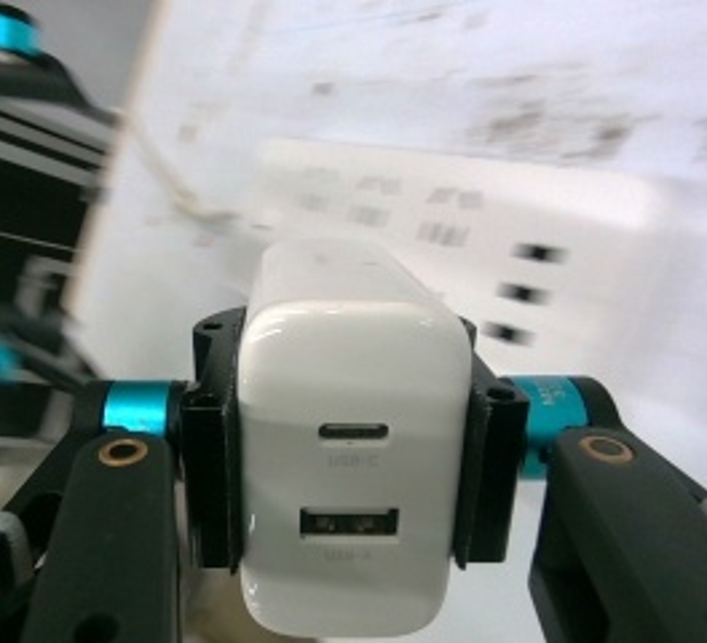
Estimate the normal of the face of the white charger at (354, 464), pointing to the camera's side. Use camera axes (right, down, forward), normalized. [0.10, 0.25, -0.96]
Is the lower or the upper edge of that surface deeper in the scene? Lower
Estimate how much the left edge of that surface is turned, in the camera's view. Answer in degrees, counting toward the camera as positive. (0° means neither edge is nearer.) 6
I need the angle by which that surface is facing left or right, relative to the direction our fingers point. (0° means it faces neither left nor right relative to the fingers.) Left by 3 deg
